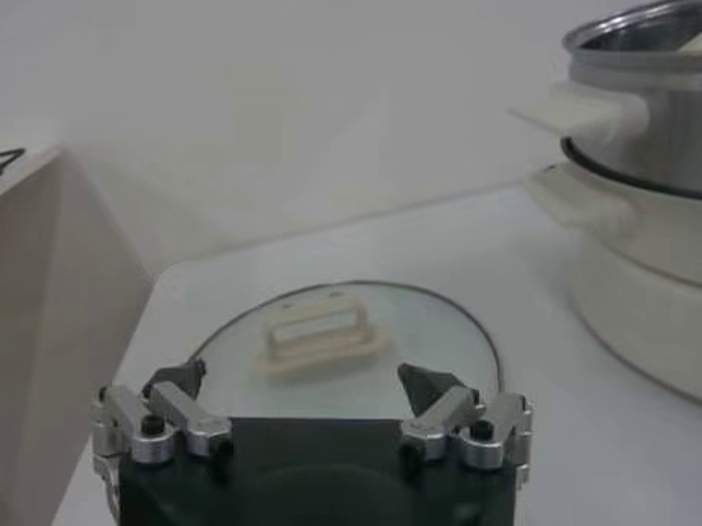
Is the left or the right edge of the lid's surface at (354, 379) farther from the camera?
the left edge
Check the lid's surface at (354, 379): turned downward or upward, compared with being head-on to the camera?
upward
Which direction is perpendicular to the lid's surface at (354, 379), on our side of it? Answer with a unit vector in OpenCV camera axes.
(-0.18, -0.85, -0.50)
